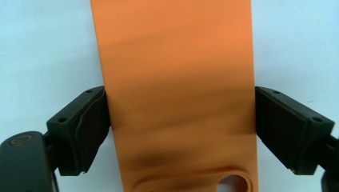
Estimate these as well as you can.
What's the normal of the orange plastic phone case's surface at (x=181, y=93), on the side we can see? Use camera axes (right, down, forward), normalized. [0.01, 0.17, -0.98]
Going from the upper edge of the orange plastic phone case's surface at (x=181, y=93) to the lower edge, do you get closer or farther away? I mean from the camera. Farther away.
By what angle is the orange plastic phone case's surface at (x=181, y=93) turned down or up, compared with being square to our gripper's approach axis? 7 degrees up.
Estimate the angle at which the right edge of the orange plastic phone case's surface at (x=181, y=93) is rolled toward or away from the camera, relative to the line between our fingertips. 1 degree away from the camera.
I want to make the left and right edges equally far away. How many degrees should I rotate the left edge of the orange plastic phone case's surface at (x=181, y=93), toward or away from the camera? Turn it 4 degrees away from the camera.
